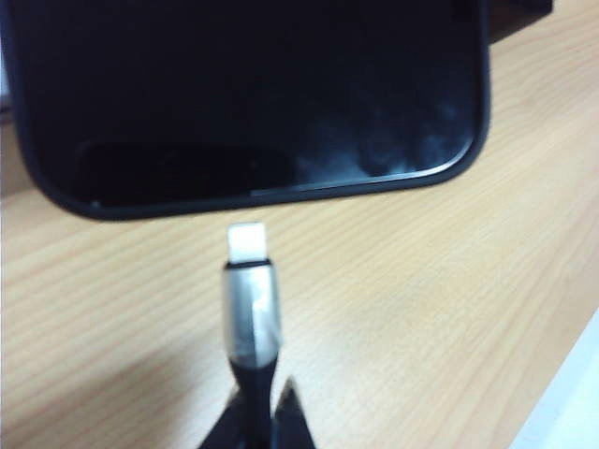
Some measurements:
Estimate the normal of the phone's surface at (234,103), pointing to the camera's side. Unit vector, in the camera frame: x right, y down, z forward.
[0.19, 0.05, -0.98]
